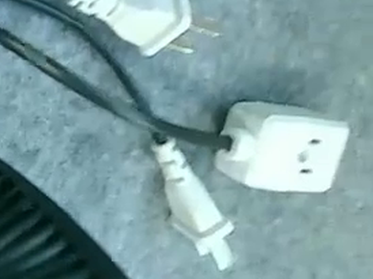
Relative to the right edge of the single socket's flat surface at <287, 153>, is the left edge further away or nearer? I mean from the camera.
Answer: nearer
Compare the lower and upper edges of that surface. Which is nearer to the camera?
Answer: the upper edge
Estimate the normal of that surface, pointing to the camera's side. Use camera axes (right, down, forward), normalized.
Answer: (0.64, 0.40, -0.66)
